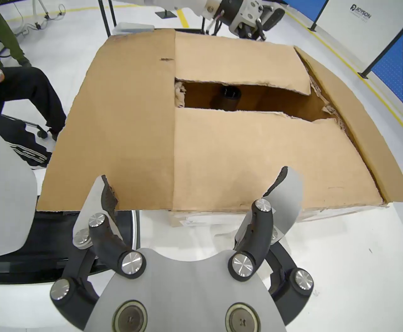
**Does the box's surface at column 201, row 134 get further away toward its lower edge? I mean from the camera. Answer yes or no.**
no

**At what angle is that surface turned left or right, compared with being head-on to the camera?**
8° right

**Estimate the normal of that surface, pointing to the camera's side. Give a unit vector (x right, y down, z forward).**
(0.11, -0.41, -0.90)

